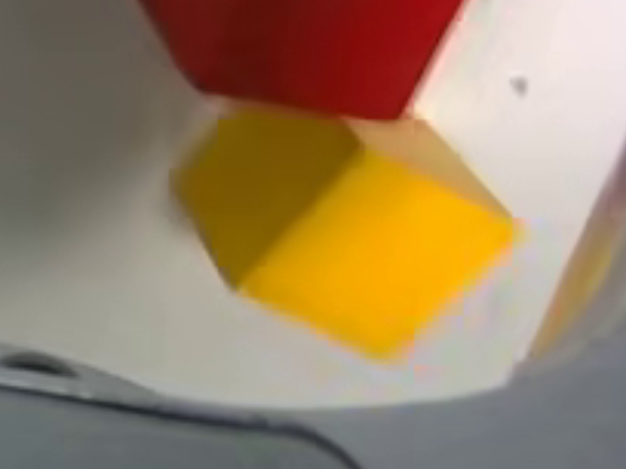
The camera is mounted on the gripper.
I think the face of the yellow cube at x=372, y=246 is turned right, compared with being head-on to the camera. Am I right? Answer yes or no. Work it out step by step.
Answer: Normal (right, down, forward): [0.30, 0.60, -0.74]
Result: Yes
